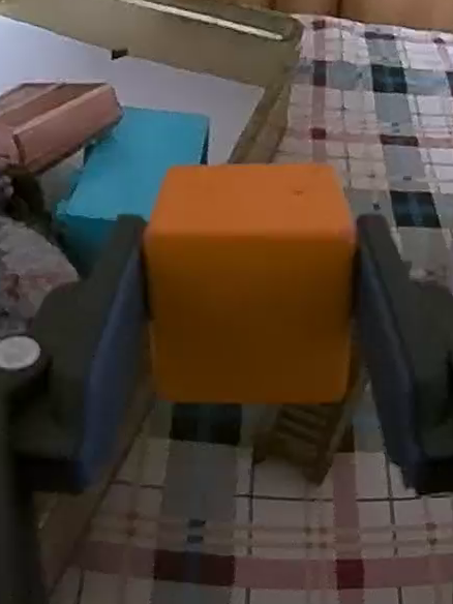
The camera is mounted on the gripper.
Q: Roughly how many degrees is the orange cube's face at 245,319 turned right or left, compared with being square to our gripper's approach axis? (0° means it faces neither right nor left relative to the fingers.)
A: Left by 1°
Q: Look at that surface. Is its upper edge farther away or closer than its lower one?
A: Closer
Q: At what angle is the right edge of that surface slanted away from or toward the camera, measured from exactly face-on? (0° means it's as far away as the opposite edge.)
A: Toward by 1°
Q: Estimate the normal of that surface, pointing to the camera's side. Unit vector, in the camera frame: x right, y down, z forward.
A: (-0.04, 0.55, -0.83)
